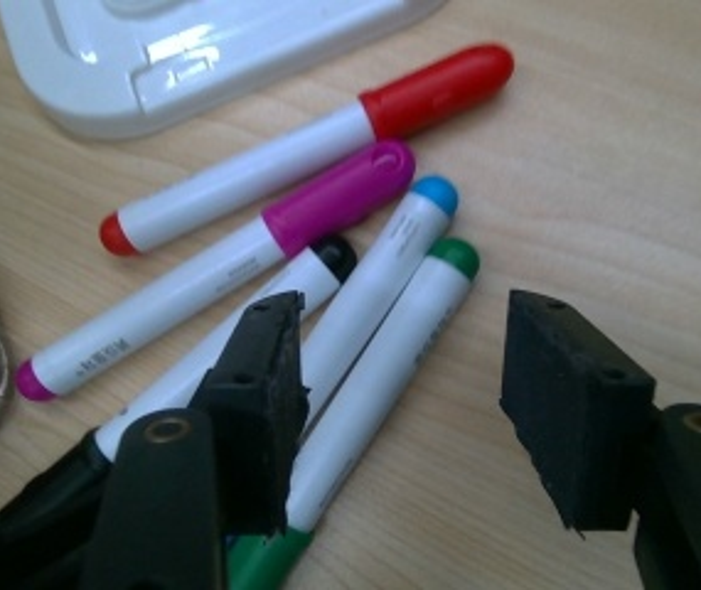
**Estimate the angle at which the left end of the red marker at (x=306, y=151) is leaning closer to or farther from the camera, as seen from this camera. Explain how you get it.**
Ends: left (x=104, y=243); right (x=512, y=58)
Axis, right to left (right, down, forward): [-0.92, 0.39, 0.08]
Result: 3 deg farther

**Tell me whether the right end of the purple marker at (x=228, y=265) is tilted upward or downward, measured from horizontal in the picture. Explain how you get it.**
Ends: right (x=412, y=156); left (x=19, y=390)
Result: up

